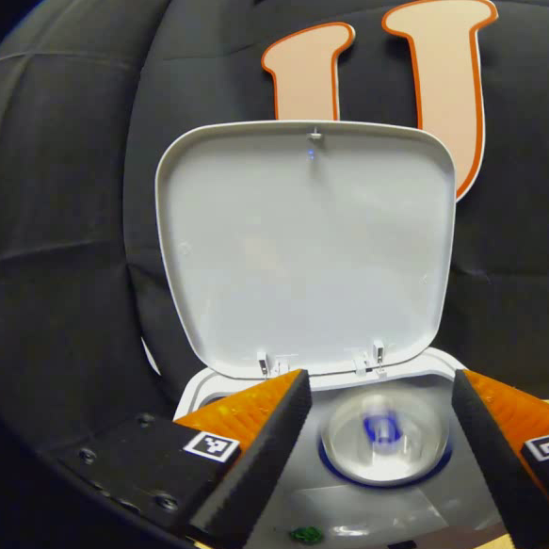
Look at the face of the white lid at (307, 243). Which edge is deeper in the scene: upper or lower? Lower
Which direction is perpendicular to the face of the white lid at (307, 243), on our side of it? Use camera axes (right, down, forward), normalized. (0.03, 0.34, -0.94)
